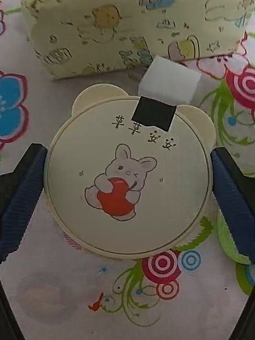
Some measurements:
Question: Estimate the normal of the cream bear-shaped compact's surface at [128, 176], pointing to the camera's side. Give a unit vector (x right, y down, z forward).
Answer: (0.01, -0.14, -0.99)

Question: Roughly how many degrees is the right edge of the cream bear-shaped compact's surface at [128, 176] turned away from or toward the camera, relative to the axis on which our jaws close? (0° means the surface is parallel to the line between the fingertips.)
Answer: 0 deg

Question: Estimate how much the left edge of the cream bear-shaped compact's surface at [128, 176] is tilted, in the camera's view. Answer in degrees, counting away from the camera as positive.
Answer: -1

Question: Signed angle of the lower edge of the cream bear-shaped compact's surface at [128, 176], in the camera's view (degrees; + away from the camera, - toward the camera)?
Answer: -7

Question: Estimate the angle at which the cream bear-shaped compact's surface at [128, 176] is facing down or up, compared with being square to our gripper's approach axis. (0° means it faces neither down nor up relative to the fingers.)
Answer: up by 43 deg

